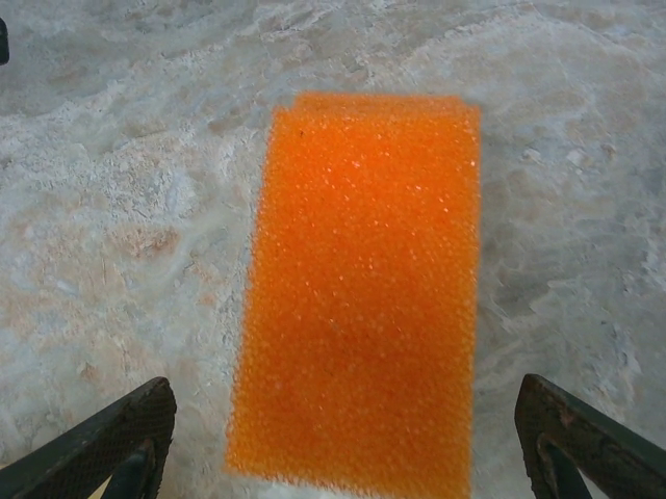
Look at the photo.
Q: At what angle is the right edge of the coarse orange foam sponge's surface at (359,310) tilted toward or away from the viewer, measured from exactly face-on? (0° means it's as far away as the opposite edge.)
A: 7° toward
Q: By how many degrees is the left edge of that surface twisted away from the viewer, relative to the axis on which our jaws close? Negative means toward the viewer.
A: 9
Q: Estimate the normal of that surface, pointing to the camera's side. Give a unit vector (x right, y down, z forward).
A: (-0.18, -0.24, -0.95)
